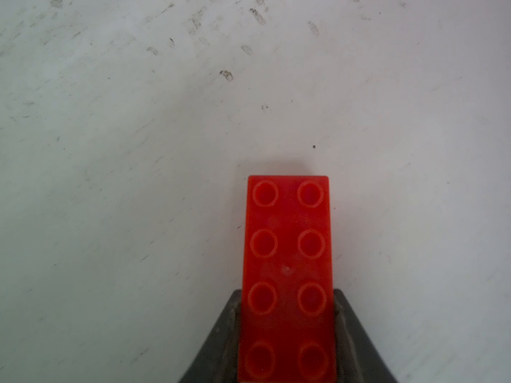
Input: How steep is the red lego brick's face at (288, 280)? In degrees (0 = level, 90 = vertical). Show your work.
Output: Normal (right, down, forward): (-0.15, -0.18, -0.97)
Up: (-0.21, -0.18, -0.96)
Result: 4 degrees
